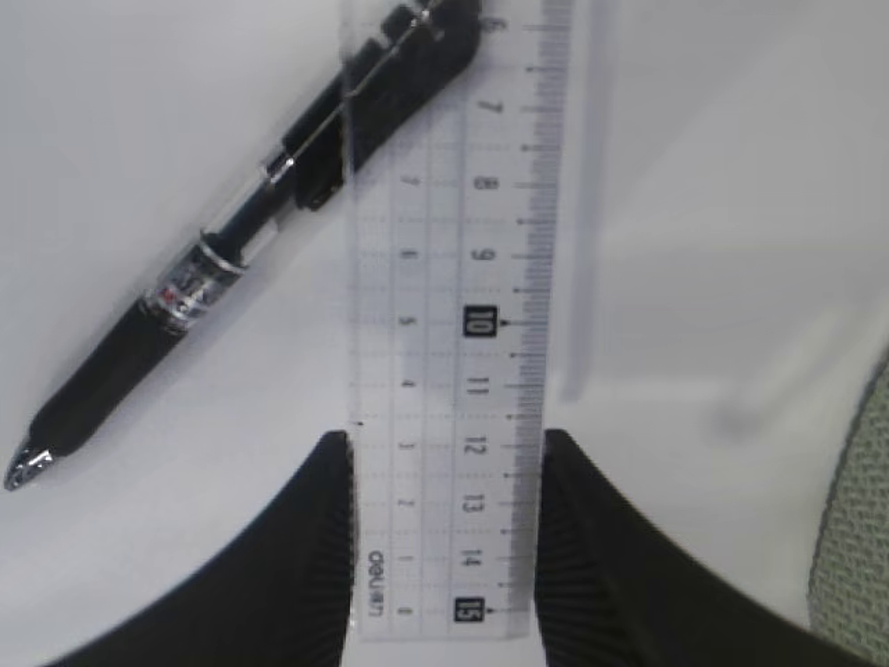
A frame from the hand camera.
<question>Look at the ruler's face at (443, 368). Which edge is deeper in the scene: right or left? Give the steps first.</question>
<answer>Normal (right, down, forward): [0.18, 0.30, -0.94]
Result: The right edge.</answer>
